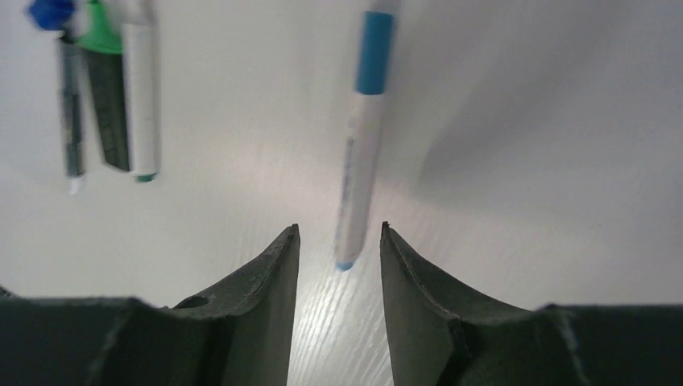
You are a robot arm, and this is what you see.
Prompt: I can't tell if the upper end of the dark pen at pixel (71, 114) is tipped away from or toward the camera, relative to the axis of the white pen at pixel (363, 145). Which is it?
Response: Toward

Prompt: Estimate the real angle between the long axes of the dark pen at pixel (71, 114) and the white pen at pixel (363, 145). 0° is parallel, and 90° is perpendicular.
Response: 16°

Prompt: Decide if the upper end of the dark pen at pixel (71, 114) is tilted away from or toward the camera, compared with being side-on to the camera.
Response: Toward

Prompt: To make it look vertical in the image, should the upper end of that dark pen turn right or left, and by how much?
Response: Turn it right by 3°

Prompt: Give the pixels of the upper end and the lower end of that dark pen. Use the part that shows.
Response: (66, 28) and (75, 193)

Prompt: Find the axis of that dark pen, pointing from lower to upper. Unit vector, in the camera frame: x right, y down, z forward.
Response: [0.36, -0.78, -0.52]

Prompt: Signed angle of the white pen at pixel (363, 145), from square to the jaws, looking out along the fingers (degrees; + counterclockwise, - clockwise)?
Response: -6

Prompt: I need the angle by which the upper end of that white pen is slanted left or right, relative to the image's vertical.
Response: Right by 8°

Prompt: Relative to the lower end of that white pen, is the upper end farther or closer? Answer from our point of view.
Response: Closer

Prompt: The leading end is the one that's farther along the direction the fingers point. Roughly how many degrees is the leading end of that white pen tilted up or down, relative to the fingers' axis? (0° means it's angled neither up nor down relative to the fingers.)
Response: Up by 68°

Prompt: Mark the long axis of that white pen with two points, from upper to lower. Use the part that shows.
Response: (382, 7) and (346, 270)

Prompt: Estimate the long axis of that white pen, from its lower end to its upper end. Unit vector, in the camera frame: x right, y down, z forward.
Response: [0.10, -0.87, -0.48]

